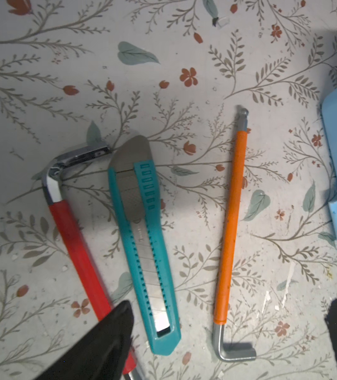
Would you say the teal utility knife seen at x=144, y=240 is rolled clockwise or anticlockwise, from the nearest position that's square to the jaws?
Anticlockwise.
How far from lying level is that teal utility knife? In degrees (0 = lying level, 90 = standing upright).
4°.
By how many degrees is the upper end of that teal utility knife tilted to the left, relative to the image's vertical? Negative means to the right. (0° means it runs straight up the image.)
12
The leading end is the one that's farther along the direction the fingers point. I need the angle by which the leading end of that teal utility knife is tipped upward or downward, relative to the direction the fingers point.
Up by 67°.
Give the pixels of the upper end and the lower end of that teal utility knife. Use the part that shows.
x=123, y=137 and x=169, y=354
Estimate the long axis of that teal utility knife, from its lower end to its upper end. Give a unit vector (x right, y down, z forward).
[-0.20, -0.98, -0.01]
